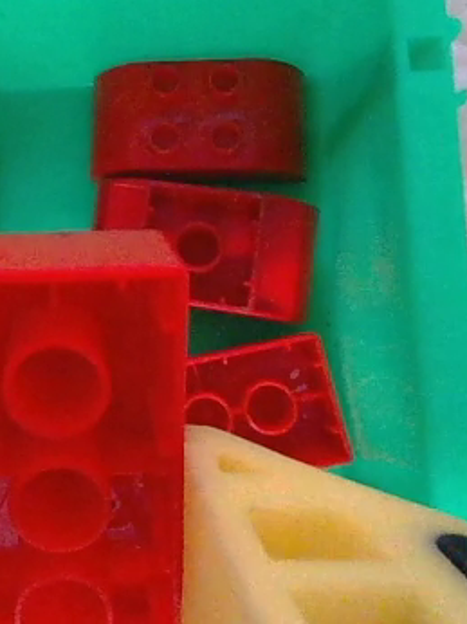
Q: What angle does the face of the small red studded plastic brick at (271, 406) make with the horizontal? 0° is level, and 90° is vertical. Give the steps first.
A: Normal (right, down, forward): [0.05, -0.01, -1.00]
Up: [0.04, -0.03, -1.00]
Result: 1°
